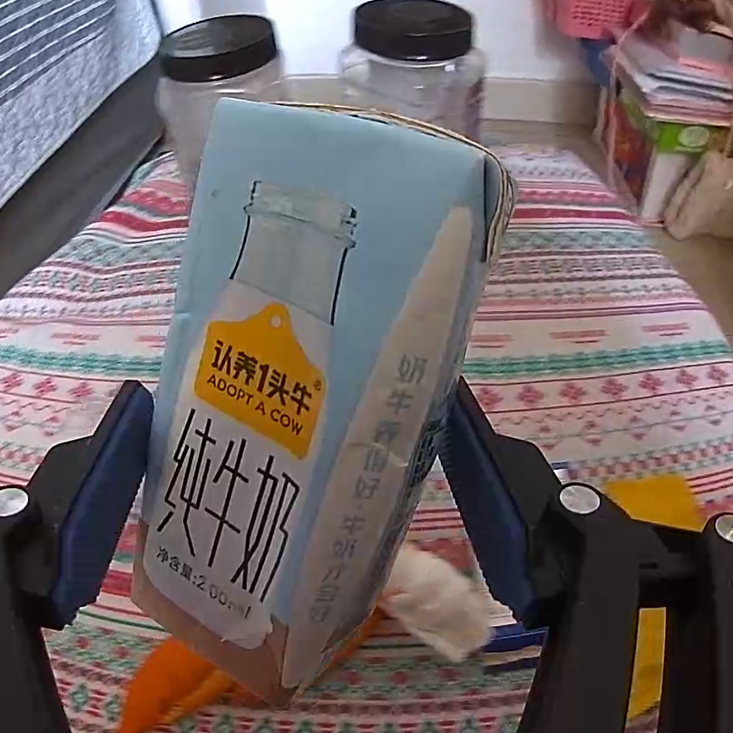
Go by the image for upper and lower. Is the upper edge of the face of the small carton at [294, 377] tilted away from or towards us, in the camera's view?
Towards.
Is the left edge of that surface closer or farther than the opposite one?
Farther.
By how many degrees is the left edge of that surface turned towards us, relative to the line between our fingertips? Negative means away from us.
-32
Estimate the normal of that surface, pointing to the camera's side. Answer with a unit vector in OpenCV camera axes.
[-0.40, 0.17, -0.90]
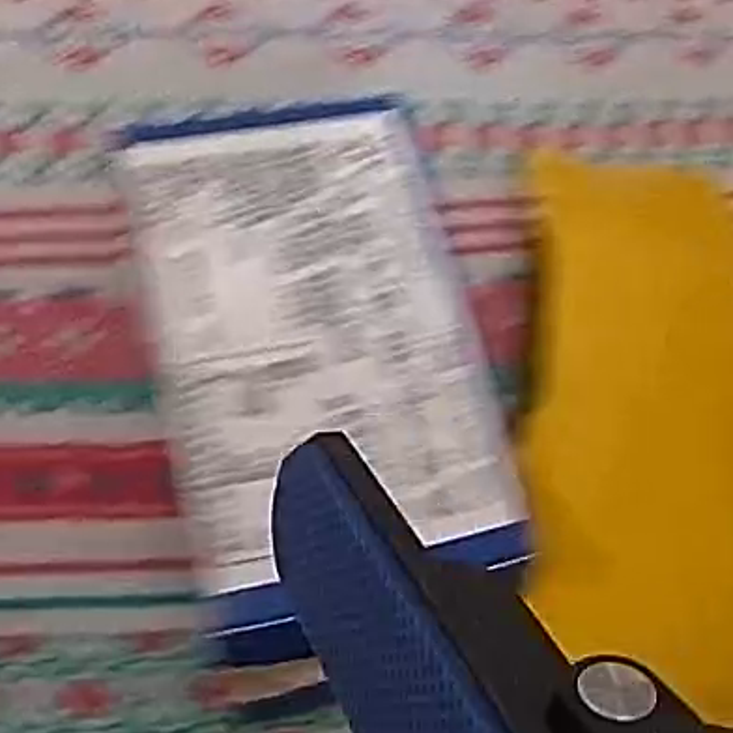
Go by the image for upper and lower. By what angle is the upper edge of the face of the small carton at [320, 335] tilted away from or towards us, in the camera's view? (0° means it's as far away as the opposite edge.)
23 degrees away.
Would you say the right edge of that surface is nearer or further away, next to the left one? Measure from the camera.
Further away.
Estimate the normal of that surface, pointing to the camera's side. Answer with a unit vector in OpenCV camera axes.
[0.31, -0.35, -0.88]
